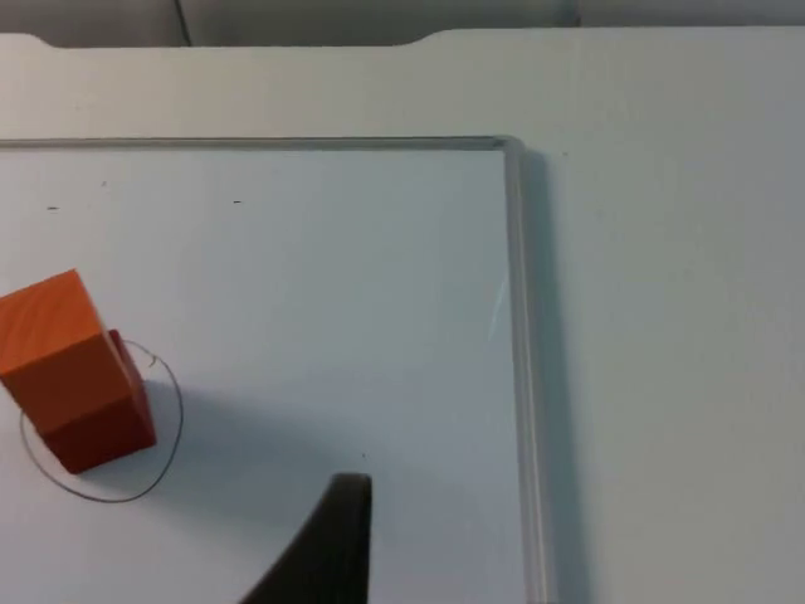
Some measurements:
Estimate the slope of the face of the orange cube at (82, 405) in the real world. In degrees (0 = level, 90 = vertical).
88 deg
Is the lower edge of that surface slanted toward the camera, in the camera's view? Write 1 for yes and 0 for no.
0
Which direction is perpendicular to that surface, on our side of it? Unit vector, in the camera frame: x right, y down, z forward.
(0.45, 0.68, -0.58)
